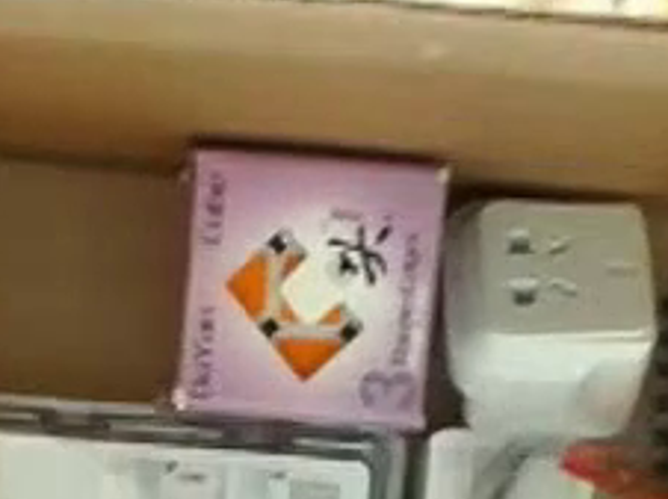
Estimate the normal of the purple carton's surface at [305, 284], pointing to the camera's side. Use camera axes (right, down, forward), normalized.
(0.05, -0.06, -1.00)

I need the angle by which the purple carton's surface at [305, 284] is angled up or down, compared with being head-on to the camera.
Up by 3°.

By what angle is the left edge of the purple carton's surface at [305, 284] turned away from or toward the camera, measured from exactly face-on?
Toward by 2°.

